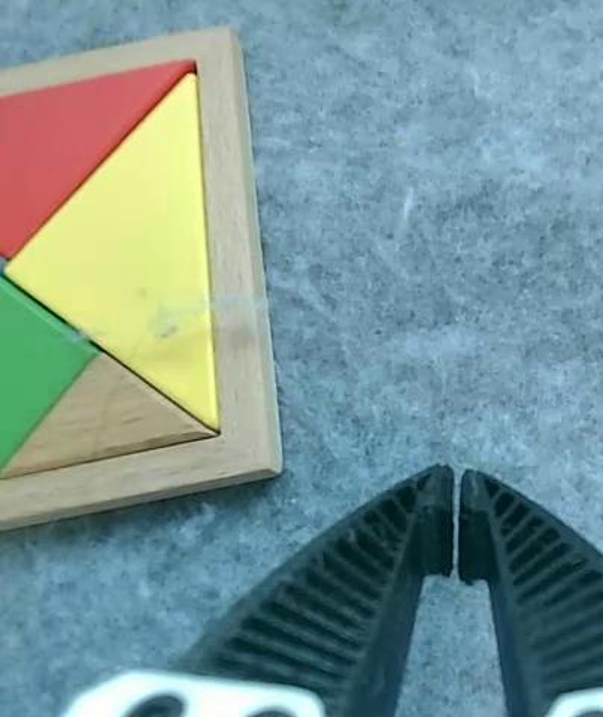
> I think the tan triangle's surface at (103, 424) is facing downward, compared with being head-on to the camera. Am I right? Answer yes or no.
No.
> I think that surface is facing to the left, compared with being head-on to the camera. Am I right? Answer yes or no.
Yes.
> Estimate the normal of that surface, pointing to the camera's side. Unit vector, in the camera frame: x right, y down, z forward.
[-0.32, -0.27, -0.91]
